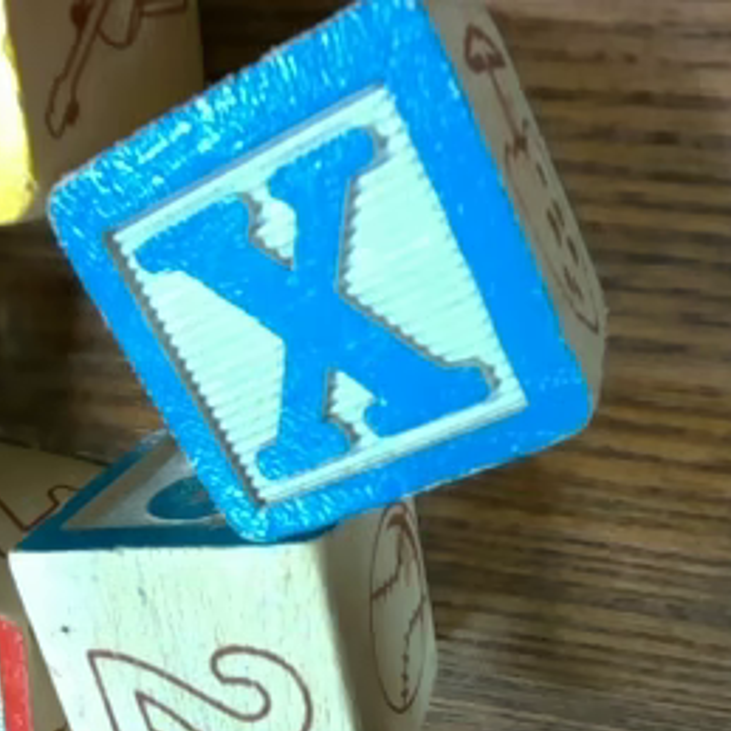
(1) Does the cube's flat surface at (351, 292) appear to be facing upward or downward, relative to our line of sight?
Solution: downward
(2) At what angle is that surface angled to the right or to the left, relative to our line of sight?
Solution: 14° to the left
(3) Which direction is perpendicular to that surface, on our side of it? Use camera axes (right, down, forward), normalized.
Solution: (-0.23, 0.28, -0.93)
